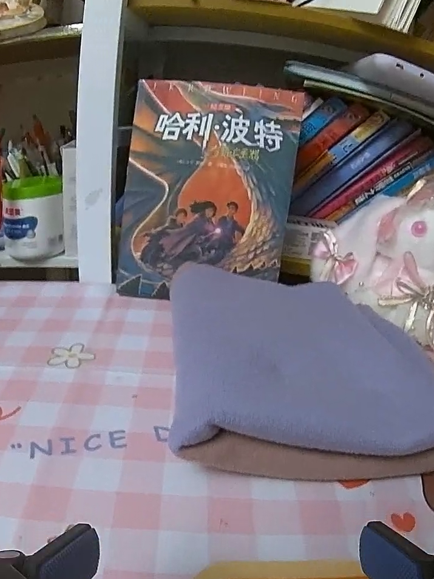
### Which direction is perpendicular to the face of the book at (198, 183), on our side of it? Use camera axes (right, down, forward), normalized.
[-0.16, 0.15, -0.98]

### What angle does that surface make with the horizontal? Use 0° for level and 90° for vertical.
77°

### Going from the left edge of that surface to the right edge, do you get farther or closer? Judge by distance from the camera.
Closer

